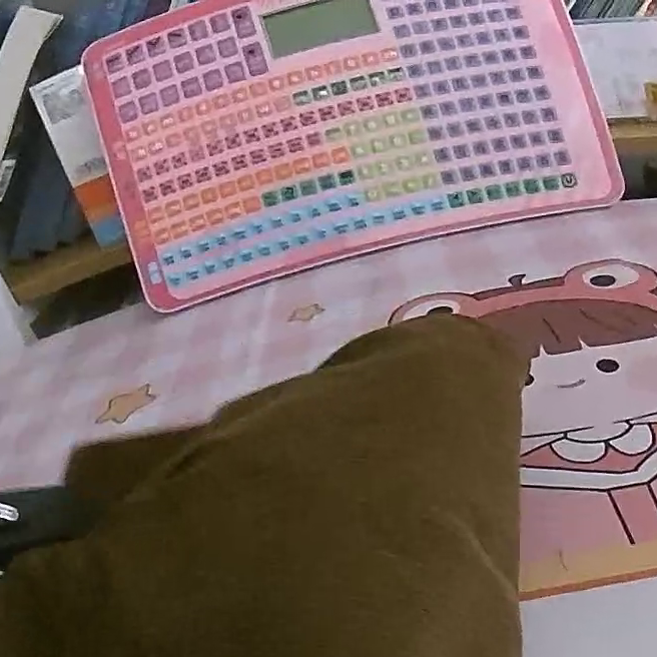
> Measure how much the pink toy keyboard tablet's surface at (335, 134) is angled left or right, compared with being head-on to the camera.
left by 5 deg
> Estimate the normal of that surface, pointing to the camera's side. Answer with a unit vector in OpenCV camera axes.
(-0.10, -0.01, -1.00)
